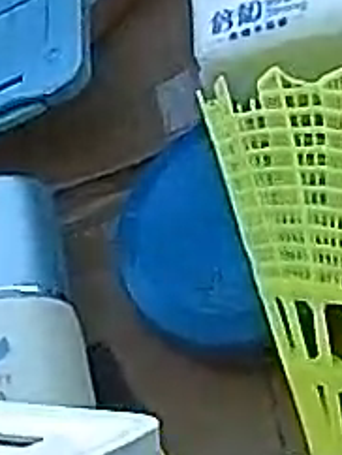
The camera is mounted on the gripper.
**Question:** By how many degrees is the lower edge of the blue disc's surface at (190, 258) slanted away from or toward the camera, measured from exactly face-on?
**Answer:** 25° toward

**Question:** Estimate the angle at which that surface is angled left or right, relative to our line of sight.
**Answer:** 24° left

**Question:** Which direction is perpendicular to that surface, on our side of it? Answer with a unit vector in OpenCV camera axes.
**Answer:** (-0.39, -0.41, -0.82)

